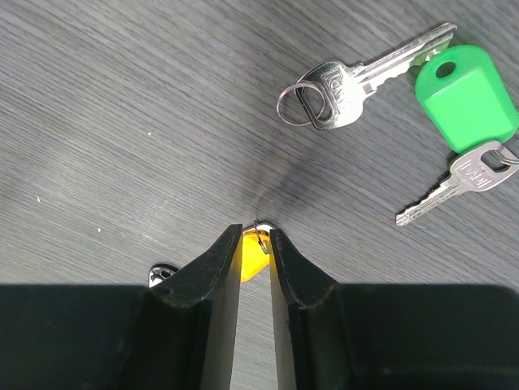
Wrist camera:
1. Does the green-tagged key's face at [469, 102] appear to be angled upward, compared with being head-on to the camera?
no
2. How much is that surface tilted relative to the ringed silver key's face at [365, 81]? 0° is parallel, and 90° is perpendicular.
10 degrees
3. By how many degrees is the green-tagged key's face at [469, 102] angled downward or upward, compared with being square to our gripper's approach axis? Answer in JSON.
{"direction": "up", "degrees": 4}
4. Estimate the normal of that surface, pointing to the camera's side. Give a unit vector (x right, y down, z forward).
[-0.08, 0.72, -0.69]
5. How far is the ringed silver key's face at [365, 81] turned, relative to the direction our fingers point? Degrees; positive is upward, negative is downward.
14
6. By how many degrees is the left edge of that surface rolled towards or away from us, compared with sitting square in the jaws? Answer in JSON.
{"direction": "away", "degrees": 7}
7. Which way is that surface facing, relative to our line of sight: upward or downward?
down
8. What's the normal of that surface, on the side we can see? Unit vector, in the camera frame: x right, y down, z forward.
[-0.12, 0.59, -0.80]
